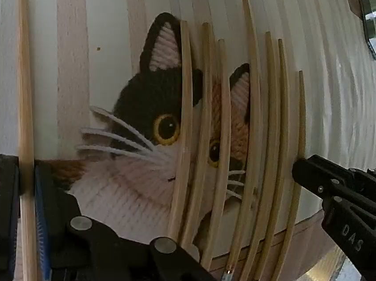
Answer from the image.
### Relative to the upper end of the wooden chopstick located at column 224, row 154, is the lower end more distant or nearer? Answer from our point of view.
More distant.

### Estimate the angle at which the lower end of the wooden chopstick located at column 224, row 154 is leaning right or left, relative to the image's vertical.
4 degrees left.

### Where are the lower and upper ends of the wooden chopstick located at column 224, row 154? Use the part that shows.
column 203, row 268 and column 221, row 39

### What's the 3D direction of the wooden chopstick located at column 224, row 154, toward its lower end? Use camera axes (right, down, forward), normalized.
x=-0.03, y=1.00, z=0.08

